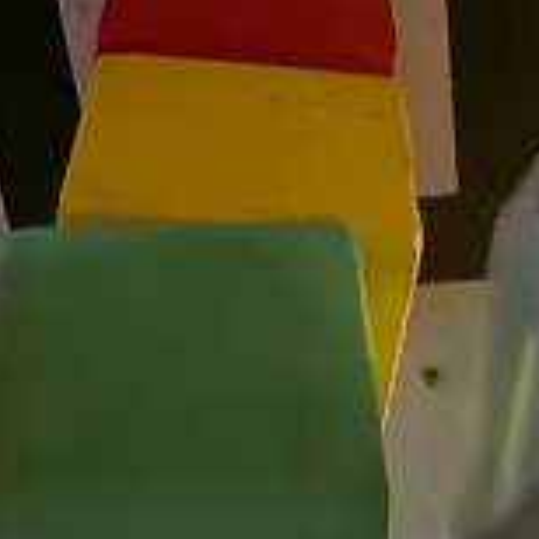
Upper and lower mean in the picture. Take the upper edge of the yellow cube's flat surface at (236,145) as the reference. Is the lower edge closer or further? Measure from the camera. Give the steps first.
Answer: Normal (right, down, forward): [0.08, -0.68, -0.72]
Result: Closer.
